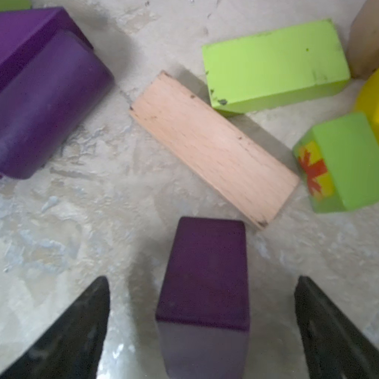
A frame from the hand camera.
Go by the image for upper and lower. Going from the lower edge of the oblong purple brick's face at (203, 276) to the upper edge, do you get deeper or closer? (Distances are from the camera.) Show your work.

Normal (right, down, forward): x=-0.06, y=-0.78, z=-0.62
Result: Deeper

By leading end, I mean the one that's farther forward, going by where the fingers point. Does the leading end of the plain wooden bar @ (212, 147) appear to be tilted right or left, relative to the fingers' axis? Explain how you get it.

Ends: left (143, 88); right (282, 206)
Axis, right to left (right, down, forward): x=-0.75, y=-0.64, z=0.18
Fingers: x=0.05, y=-0.56, z=0.83
Result: Left

